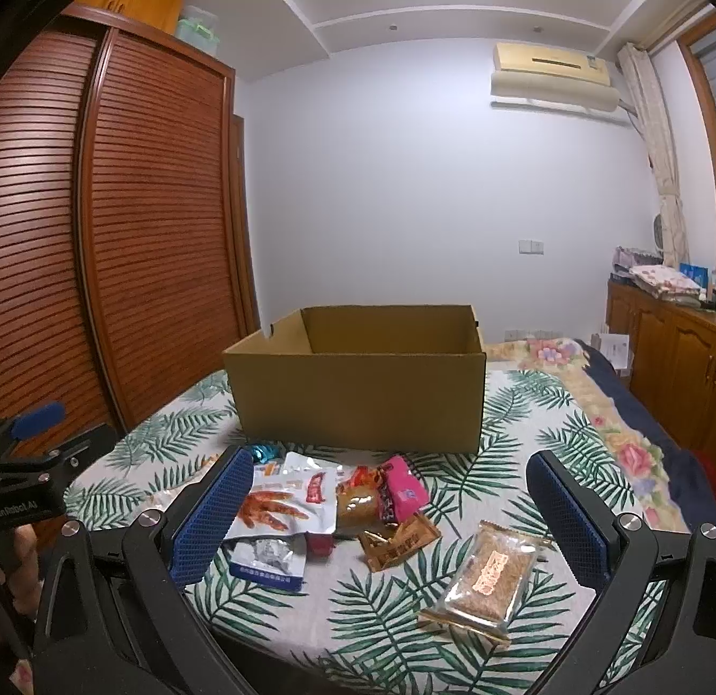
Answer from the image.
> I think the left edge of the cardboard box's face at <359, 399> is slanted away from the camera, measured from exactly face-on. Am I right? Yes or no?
Yes
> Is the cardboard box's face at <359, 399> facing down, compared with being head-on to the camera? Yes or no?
Yes
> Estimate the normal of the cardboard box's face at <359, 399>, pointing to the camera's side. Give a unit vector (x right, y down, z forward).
x=-0.26, y=0.37, z=-0.89
